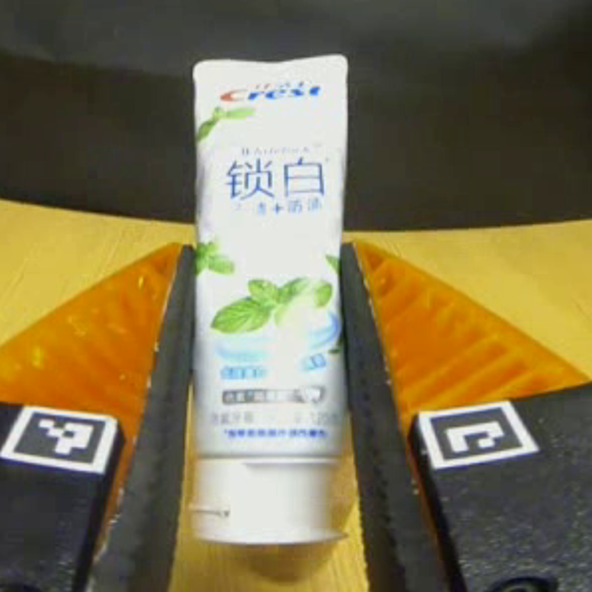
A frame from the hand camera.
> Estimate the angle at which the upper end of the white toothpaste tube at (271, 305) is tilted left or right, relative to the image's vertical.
0 deg.
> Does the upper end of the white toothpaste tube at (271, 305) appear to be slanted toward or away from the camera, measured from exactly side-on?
Away.
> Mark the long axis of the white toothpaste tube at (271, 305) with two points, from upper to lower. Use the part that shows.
(270, 56) and (271, 543)
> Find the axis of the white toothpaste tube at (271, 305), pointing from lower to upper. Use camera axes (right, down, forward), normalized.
(-0.02, -0.99, 0.15)
